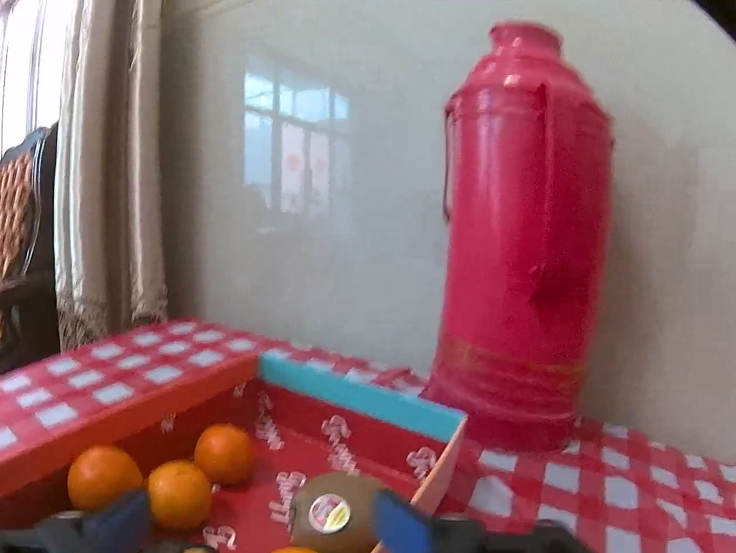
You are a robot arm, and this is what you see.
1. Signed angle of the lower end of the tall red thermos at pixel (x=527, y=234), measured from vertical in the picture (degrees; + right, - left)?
-1
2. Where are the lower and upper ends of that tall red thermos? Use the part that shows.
(x=501, y=450) and (x=507, y=20)
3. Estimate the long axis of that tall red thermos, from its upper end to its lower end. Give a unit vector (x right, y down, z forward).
x=0.00, y=0.99, z=0.15
